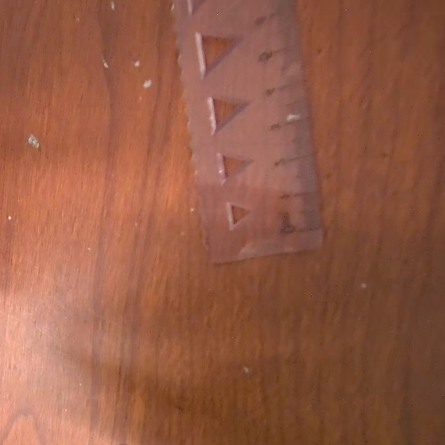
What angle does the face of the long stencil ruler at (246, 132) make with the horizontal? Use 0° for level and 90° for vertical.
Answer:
1 deg
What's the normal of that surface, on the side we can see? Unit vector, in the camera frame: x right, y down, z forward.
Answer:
[0.08, -0.05, -0.99]
